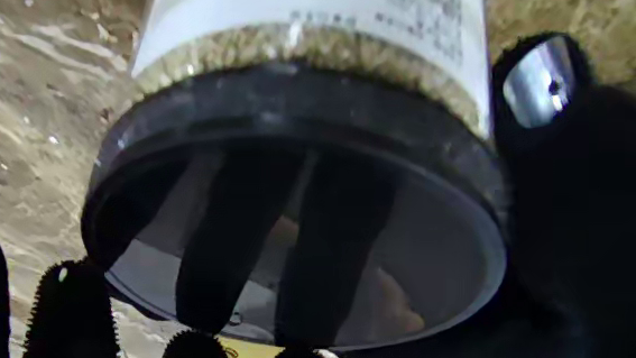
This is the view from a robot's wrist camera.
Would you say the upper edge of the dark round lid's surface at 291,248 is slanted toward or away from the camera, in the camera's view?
Toward.
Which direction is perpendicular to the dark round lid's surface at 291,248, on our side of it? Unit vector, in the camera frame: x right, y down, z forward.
x=-0.06, y=0.72, z=-0.69
